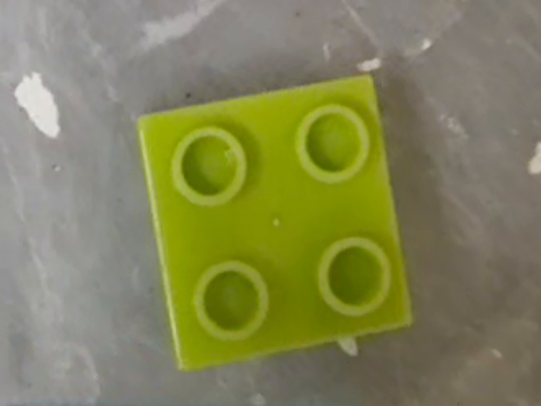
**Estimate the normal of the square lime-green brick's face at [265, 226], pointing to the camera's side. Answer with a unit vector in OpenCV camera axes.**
(0.24, 0.01, -0.97)

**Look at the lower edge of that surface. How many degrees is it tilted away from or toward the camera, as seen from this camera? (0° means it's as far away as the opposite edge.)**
2° away

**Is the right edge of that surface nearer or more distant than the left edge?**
more distant

